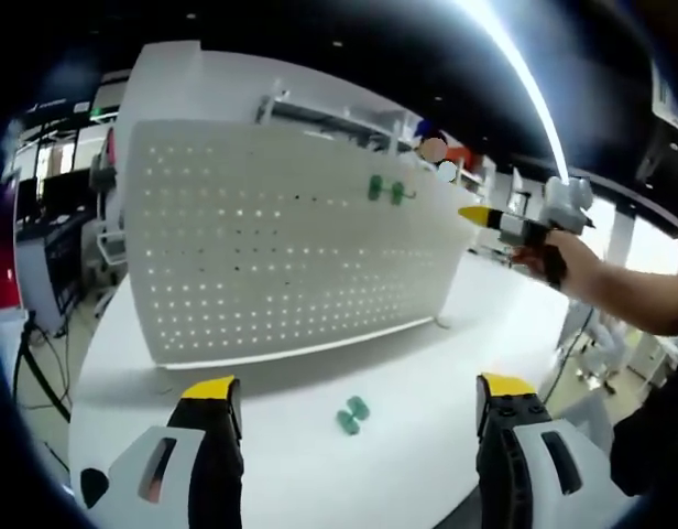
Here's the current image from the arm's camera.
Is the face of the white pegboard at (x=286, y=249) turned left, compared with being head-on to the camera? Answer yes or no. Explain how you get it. Normal (right, down, forward): x=0.48, y=0.38, z=-0.79
Result: No.
